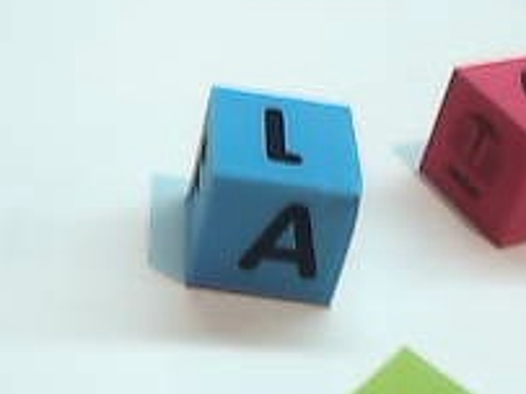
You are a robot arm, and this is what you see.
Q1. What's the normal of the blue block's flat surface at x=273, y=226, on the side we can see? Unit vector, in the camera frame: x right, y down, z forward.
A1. x=0.05, y=0.63, z=-0.78

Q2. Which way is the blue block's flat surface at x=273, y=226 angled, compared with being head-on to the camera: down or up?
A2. Down.

